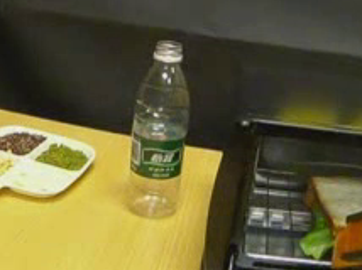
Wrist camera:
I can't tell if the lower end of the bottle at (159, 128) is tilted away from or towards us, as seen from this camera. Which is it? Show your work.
Ends: lower (151, 217); upper (170, 40)
Axis, upper to lower (right, down, forward): (-0.10, 0.96, 0.24)
Result: Away from us
